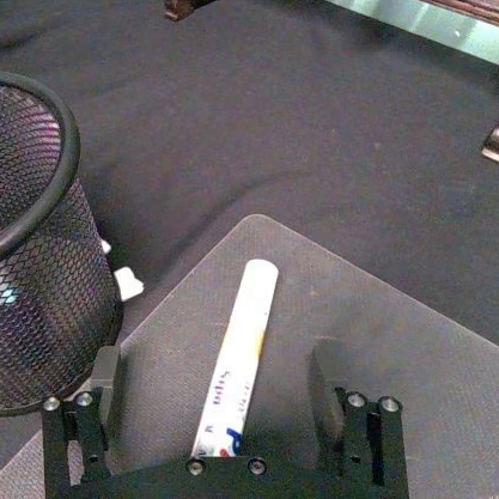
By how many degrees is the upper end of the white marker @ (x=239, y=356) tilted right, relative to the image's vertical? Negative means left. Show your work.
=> Ends: upper (x=264, y=260); lower (x=211, y=463)
Result: 15
